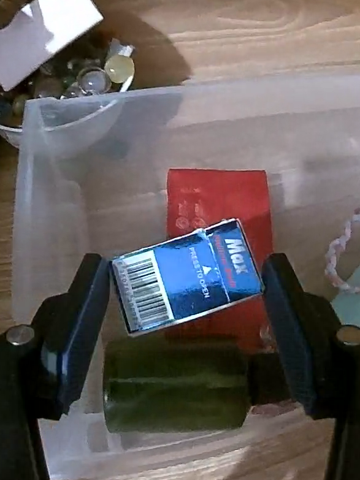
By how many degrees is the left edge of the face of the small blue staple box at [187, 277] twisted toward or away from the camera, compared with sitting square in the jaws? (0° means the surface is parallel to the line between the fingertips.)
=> 6° away from the camera
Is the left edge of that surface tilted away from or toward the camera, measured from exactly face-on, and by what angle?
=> 5° away from the camera
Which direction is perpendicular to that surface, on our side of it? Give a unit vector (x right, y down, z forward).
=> (-0.10, -0.20, -0.97)
